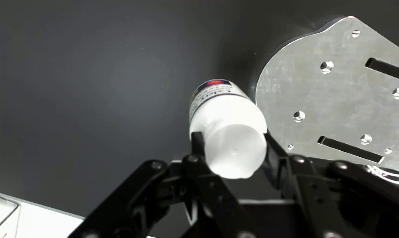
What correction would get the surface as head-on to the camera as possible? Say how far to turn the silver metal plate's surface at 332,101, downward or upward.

turn it 22° up

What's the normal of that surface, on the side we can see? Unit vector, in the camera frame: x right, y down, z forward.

[-0.03, 0.40, -0.92]

